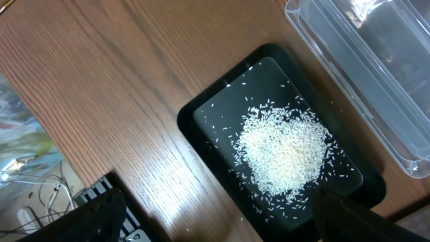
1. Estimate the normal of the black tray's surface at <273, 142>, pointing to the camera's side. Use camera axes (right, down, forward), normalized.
x=-0.12, y=0.05, z=-0.99
